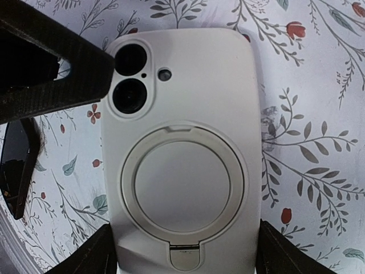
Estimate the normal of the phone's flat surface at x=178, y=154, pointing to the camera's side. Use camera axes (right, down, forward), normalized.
[-0.04, 0.00, -1.00]
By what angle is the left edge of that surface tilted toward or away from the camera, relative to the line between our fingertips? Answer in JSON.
{"direction": "away", "degrees": 2}
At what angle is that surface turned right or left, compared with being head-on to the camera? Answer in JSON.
{"direction": "left", "degrees": 4}
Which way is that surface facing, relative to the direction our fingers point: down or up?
up
